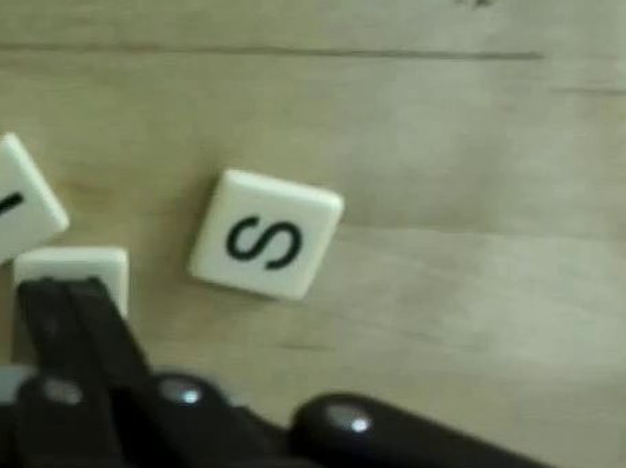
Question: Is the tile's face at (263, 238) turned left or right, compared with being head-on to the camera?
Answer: right

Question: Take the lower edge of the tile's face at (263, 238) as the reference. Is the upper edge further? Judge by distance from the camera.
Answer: no

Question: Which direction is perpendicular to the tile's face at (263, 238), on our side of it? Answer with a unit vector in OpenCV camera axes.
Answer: (0.22, 0.40, -0.89)

